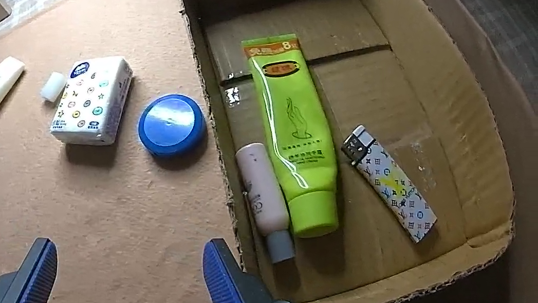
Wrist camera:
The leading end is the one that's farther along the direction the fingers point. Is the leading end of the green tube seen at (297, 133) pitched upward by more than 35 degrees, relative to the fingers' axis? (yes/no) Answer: Yes
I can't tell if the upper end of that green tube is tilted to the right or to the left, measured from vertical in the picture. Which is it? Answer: Left
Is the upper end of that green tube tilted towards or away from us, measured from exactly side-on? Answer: Away
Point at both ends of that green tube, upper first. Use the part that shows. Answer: (266, 33) and (316, 236)
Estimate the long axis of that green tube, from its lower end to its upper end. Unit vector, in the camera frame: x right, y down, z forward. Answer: (-0.15, -0.84, 0.51)
